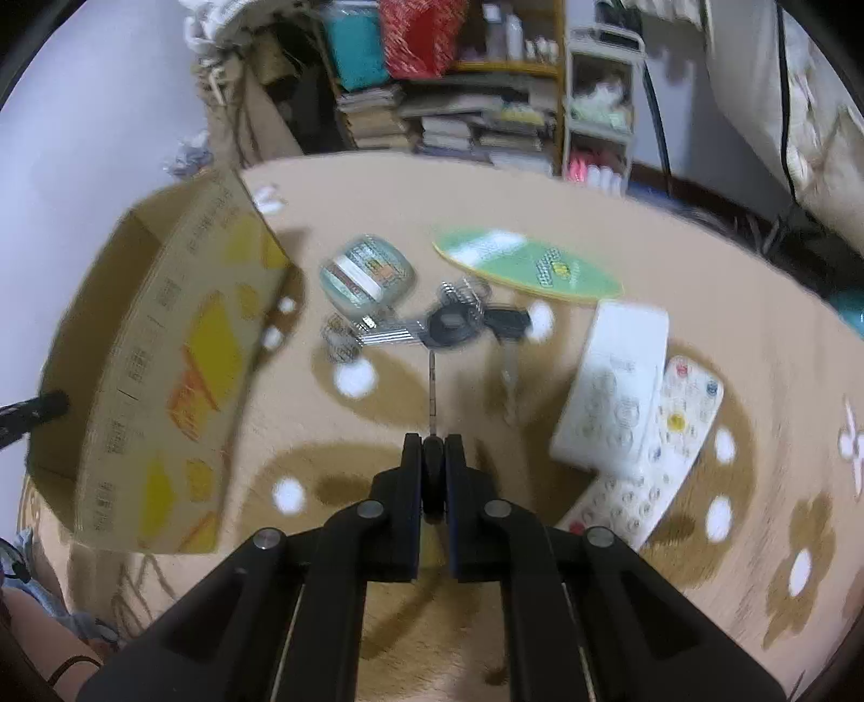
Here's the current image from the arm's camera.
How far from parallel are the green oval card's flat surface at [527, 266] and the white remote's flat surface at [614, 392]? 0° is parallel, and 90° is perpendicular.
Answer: 15°.
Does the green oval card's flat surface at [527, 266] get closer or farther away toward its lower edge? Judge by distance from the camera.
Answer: Closer.
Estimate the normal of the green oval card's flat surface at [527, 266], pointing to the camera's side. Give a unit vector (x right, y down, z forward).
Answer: (-0.12, -0.54, -0.83)
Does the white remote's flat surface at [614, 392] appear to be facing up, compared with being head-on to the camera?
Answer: Yes.
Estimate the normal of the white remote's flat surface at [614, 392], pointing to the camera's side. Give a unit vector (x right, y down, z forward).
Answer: (-0.35, -0.61, -0.71)
